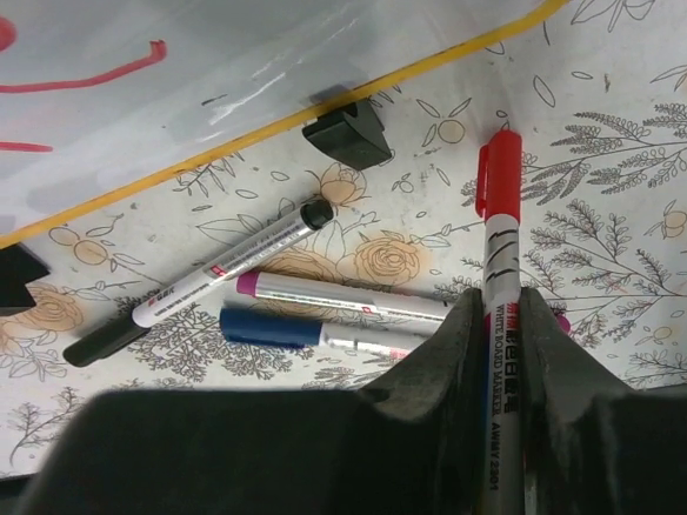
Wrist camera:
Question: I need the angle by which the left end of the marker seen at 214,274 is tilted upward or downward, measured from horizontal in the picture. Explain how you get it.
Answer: Ends: left 68,363; right 329,203
Result: Down by 32 deg

